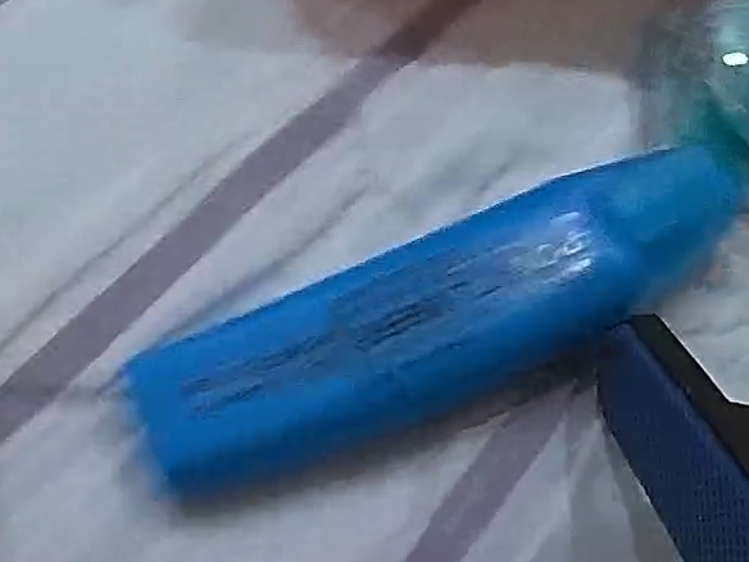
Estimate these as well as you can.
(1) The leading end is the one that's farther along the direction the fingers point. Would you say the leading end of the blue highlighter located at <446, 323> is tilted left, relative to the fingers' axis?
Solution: No
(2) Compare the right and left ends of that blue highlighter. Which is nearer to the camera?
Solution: The left end
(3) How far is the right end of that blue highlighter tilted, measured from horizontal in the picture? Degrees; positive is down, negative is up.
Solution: -25
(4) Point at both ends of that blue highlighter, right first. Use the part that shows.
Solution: <732, 170> and <146, 445>
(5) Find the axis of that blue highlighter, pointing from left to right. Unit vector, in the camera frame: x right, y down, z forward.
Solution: x=0.89, y=-0.38, z=0.24
